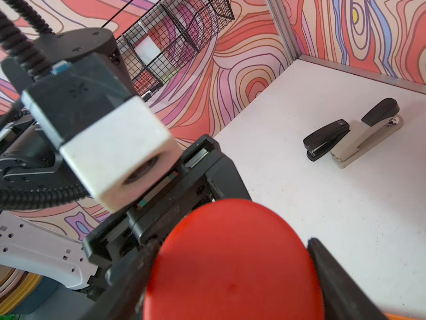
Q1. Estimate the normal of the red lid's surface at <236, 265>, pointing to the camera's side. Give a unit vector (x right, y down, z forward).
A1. [-0.07, -0.46, -0.88]

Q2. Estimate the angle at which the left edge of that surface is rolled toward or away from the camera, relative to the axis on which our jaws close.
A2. Toward the camera by 2 deg

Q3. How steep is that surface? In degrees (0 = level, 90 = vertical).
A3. 34 deg

